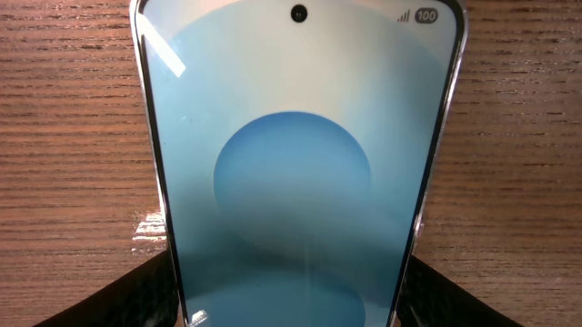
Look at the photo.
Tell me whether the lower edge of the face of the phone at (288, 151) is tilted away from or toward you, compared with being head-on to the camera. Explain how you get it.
Normal (right, down, forward): x=0.01, y=0.37, z=-0.93
Result: away from me
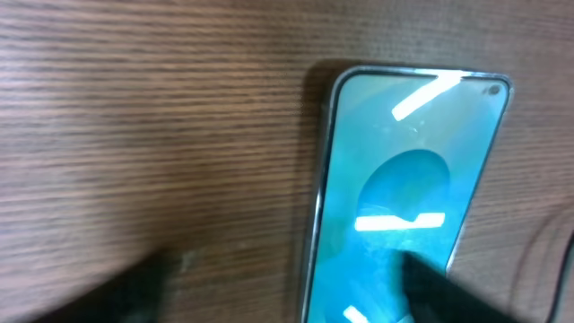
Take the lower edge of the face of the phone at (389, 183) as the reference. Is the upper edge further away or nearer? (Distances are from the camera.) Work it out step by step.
Normal (right, down, forward): x=0.24, y=0.36, z=-0.90
Result: nearer
